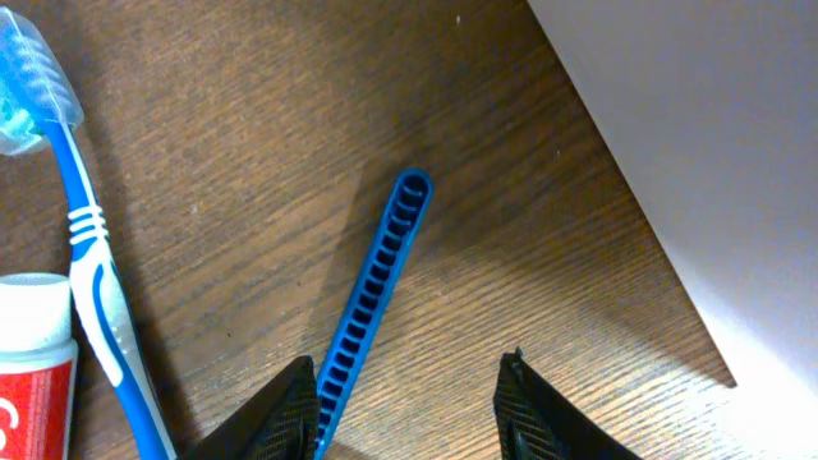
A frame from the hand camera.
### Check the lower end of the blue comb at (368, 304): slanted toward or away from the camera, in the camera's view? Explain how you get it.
Ends: lower (308, 456); upper (420, 170)
Axis, upper to lower (right, down, forward): x=-0.37, y=0.93, z=0.08
Result: Away.

